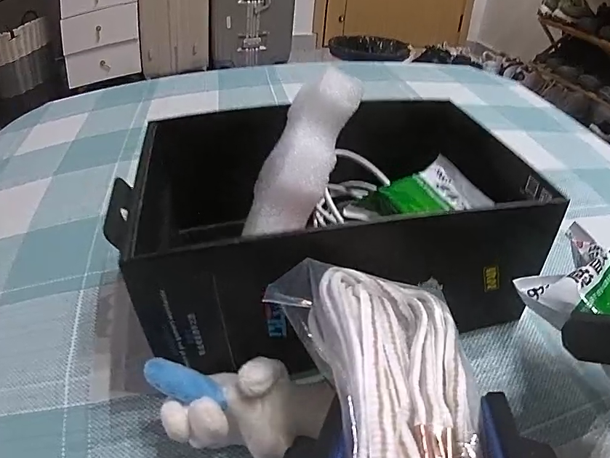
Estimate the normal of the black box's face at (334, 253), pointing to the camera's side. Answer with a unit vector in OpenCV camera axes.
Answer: (0.23, 0.56, -0.80)
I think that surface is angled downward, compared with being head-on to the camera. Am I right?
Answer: Yes.
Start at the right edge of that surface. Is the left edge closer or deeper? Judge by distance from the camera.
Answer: Closer.
